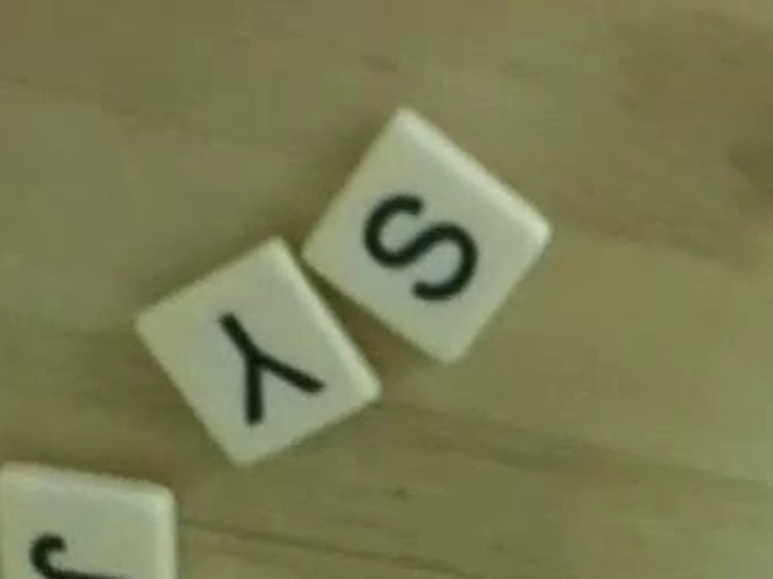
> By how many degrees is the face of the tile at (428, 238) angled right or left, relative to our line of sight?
7° left
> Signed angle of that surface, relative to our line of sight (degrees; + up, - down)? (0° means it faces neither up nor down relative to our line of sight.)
-15
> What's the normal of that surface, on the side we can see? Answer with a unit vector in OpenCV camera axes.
x=-0.13, y=0.28, z=-0.95
